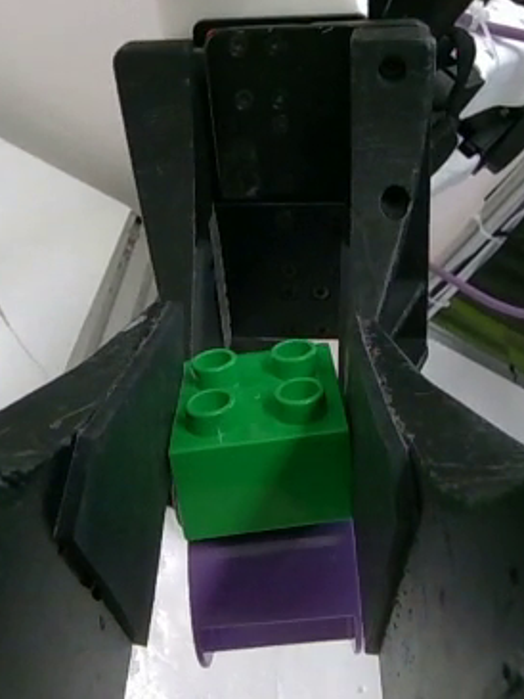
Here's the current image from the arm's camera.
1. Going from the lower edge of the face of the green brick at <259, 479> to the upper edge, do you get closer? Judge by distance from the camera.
yes
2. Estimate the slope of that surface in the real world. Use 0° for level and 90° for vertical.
75°
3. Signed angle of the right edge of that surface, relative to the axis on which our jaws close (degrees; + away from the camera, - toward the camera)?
6
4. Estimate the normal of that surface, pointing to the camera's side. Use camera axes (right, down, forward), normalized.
[0.05, 0.47, -0.88]
